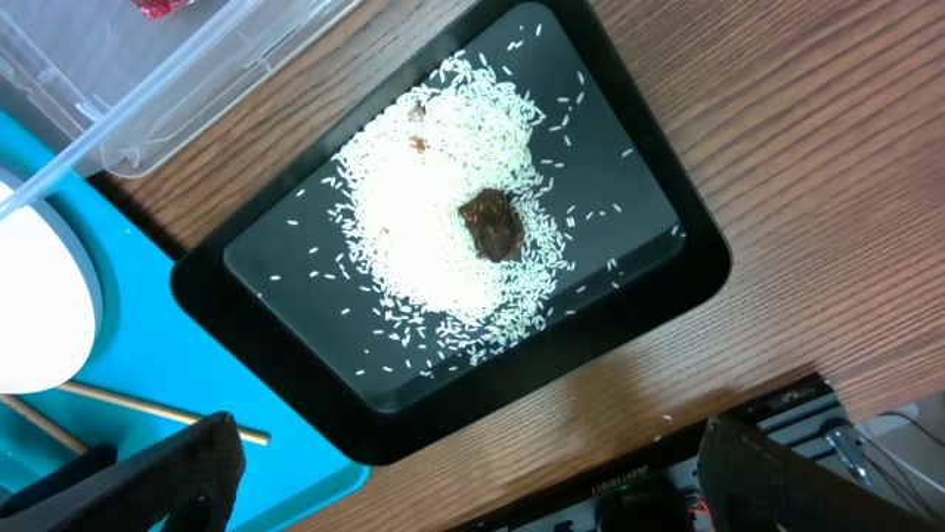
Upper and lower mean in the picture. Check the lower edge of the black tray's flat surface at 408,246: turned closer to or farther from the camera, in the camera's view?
farther
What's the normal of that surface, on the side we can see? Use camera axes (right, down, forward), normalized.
(-0.06, 0.44, -0.89)
